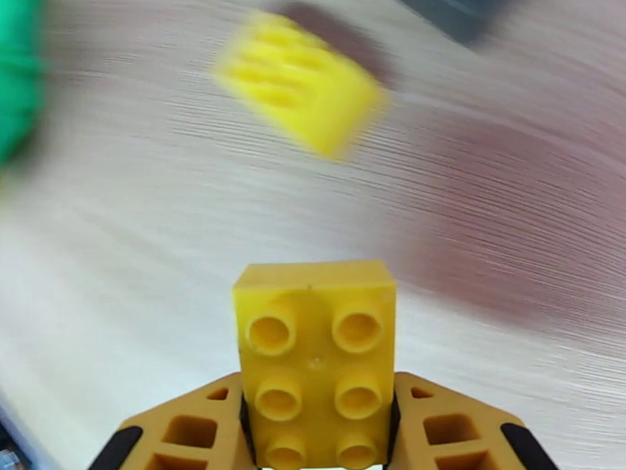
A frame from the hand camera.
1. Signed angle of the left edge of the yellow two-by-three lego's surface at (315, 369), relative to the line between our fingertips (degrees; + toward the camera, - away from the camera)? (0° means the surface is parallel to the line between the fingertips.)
0
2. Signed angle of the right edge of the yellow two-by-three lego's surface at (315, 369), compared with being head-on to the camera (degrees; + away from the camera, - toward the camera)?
0
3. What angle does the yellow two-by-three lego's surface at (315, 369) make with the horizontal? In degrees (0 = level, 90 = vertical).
20 degrees
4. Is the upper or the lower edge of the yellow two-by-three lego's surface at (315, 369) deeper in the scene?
the lower edge
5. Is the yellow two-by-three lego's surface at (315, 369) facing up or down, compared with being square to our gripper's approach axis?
up
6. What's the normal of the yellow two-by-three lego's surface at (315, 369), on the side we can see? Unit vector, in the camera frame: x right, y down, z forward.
(-0.01, 0.10, -1.00)
